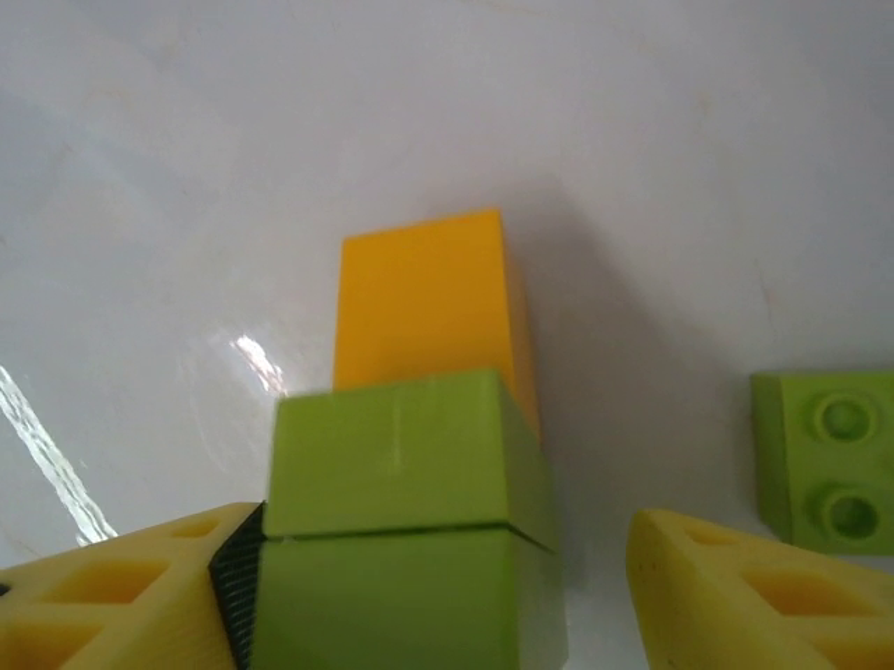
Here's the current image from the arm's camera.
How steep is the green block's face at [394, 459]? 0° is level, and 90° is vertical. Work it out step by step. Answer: Normal (right, down, forward): x=-0.23, y=-0.34, z=-0.91
Up: x=-0.24, y=-0.04, z=-0.97
Result: 18°
